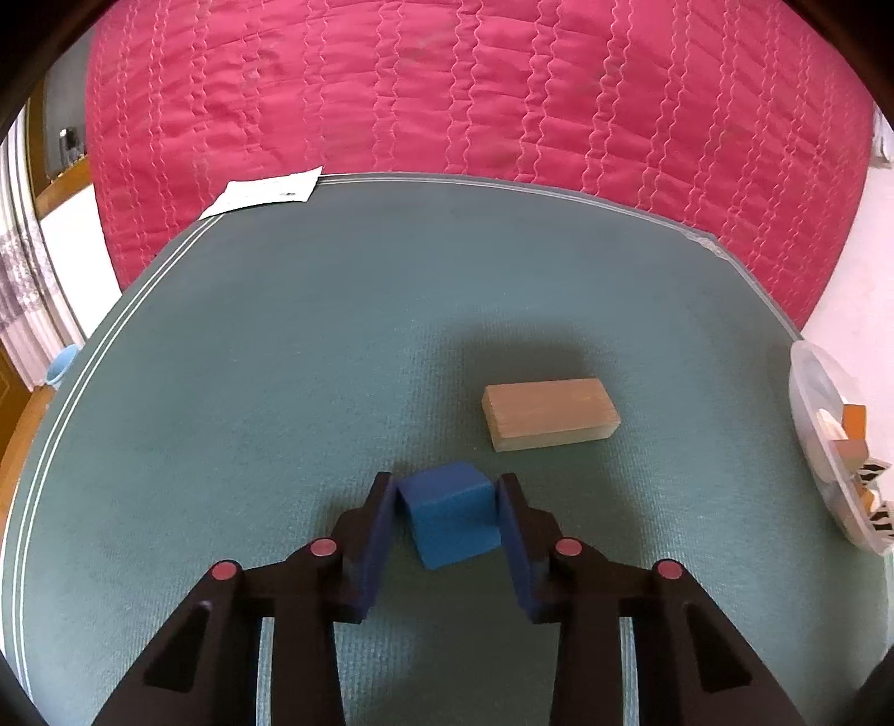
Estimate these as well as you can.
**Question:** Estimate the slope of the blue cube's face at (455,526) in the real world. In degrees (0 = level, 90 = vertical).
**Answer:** 47°

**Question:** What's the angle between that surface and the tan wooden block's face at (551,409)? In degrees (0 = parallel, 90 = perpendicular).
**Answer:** 46°

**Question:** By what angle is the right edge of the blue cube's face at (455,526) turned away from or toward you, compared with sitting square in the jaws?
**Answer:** 13° away from me

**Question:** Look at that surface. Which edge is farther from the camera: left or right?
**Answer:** the right edge

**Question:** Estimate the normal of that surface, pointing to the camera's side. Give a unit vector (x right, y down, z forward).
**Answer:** [0.22, 0.06, -0.97]

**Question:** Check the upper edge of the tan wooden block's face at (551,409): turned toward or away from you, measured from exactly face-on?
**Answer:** away from me

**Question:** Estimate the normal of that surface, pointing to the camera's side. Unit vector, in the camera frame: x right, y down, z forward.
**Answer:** [0.07, -0.67, -0.74]

